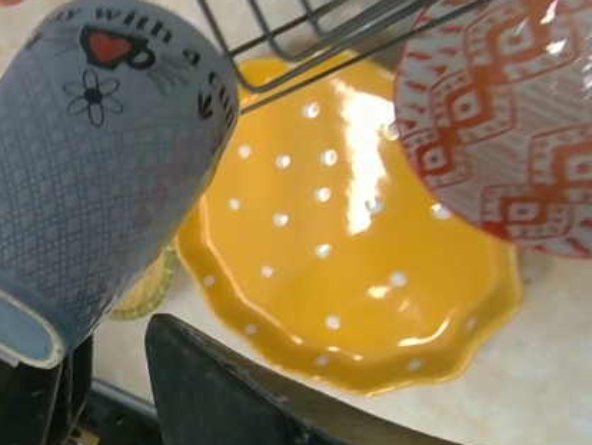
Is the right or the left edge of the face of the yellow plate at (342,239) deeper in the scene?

Left.

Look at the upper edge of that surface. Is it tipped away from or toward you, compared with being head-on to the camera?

Toward.

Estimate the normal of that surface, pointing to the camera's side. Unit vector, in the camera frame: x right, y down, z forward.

[-0.52, 0.31, -0.79]

